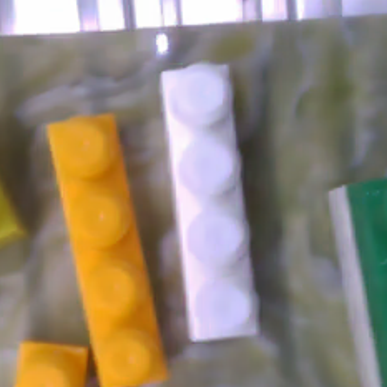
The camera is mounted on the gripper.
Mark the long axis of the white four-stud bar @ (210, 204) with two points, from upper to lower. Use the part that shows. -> (191, 64) and (227, 338)
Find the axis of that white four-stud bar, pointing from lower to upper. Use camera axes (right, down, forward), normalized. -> [-0.14, -0.98, 0.11]
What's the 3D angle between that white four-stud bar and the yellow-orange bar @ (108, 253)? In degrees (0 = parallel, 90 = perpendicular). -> 4°.
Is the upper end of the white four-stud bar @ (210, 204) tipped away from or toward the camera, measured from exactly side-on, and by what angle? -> Away from the camera by 6°.
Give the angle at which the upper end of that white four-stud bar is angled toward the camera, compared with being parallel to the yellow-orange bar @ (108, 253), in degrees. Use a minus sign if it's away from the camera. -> -3
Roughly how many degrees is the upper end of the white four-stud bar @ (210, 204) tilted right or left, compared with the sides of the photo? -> Left by 8°.
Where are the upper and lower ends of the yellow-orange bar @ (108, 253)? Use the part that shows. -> (80, 117) and (135, 386)
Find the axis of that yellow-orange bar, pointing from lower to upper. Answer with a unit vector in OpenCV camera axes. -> [-0.20, -0.98, 0.06]
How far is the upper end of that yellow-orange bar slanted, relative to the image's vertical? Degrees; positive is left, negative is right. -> 12
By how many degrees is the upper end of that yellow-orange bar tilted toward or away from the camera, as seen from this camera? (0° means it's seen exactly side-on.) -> Away from the camera by 1°.
